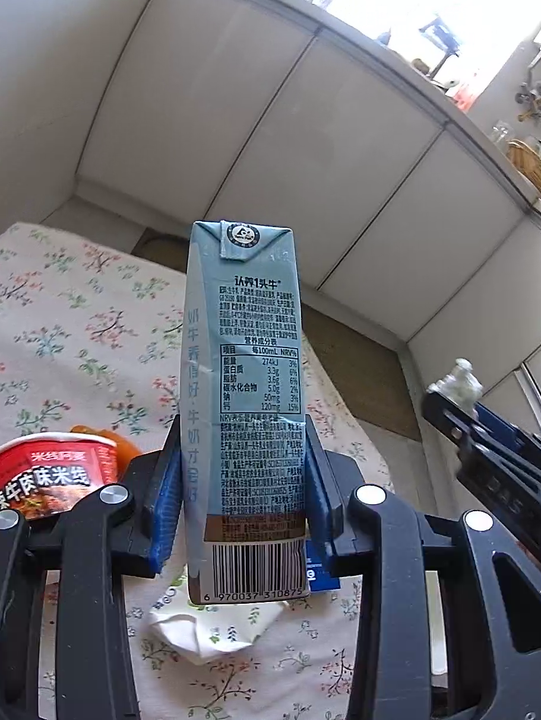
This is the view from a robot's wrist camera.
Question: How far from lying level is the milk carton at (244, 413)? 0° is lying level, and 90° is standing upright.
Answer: 26 degrees

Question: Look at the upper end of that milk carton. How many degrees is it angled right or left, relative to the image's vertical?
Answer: 1 degree left

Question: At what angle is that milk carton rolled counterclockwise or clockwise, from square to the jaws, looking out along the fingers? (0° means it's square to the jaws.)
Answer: 1 degree counterclockwise

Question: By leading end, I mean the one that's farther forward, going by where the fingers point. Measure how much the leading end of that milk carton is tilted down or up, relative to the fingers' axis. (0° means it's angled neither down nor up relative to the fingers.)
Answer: 61 degrees up

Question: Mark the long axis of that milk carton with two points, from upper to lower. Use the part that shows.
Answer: (242, 220) and (246, 604)

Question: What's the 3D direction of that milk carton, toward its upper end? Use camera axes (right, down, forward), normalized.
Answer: x=-0.03, y=-0.98, z=0.18

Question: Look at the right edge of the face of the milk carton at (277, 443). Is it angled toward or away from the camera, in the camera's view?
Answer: Away

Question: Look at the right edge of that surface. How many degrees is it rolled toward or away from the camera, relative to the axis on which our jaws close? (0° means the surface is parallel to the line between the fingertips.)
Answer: 8 degrees away

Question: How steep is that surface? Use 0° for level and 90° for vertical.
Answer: 34 degrees

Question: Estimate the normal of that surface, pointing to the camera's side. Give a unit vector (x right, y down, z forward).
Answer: x=0.21, y=-0.18, z=-0.96

